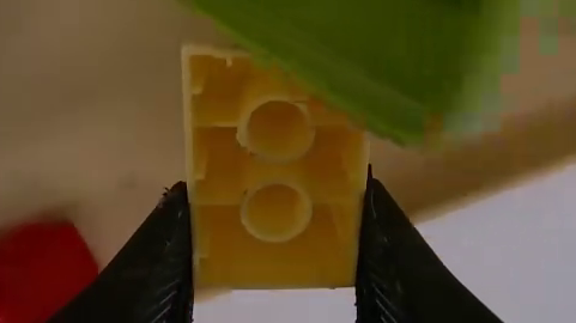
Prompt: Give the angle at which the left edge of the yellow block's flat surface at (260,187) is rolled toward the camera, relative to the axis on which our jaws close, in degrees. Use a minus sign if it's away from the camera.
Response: -1

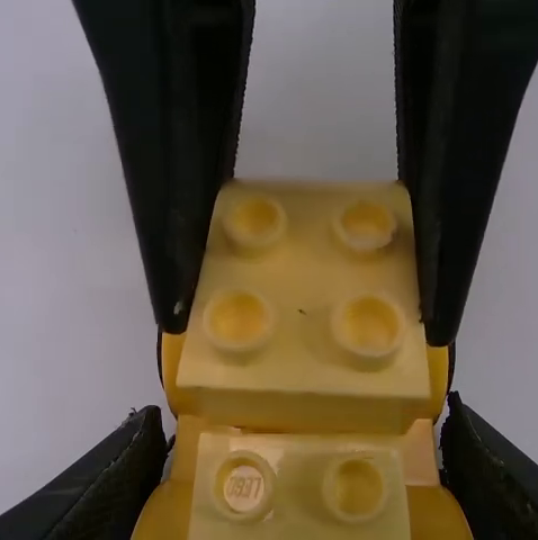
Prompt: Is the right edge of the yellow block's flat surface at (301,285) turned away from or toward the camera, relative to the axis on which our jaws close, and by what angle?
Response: Toward the camera by 3 degrees.

